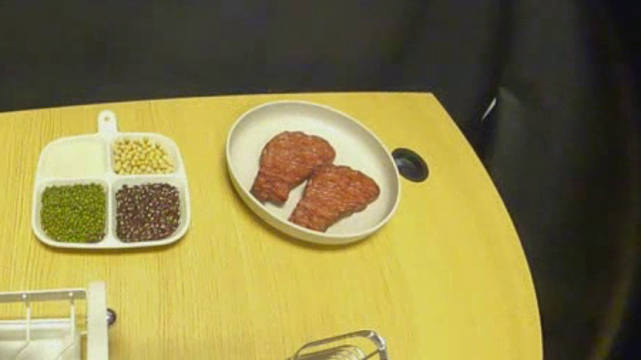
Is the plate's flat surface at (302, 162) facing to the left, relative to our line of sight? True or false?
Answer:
false
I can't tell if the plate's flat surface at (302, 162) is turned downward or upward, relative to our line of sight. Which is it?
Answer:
upward
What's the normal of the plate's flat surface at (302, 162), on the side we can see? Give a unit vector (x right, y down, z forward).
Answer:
x=0.29, y=-0.63, z=-0.72
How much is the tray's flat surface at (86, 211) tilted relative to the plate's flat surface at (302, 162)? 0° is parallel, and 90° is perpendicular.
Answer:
3 degrees
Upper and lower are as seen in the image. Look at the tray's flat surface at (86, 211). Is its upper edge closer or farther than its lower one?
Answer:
farther
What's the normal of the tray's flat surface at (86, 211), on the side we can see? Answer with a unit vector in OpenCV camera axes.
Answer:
x=0.31, y=-0.66, z=-0.69
